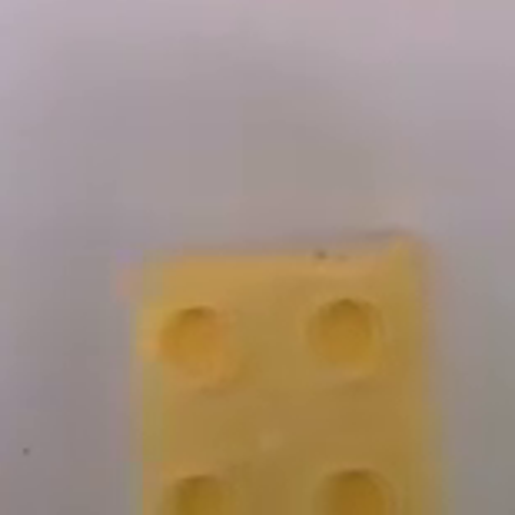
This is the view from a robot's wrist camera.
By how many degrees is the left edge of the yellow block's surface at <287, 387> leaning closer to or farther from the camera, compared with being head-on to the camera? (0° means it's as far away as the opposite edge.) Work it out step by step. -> Normal (right, down, forward): [-0.13, 0.04, -0.99]
Result: Farther from the camera by 6°
